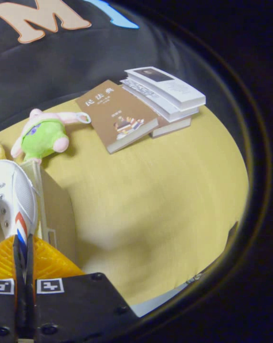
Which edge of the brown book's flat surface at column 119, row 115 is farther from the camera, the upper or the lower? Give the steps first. Normal (right, down, forward): x=-0.18, y=-0.37, z=-0.91
Result: Upper.
